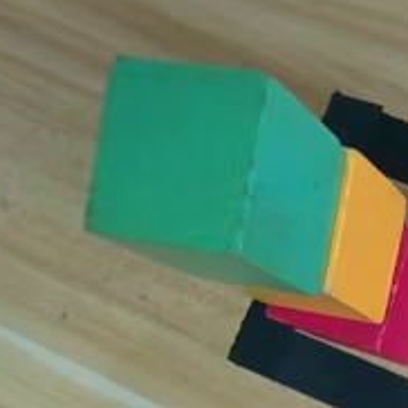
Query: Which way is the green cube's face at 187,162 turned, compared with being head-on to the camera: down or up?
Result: up
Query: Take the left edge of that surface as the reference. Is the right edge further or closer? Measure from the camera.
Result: closer
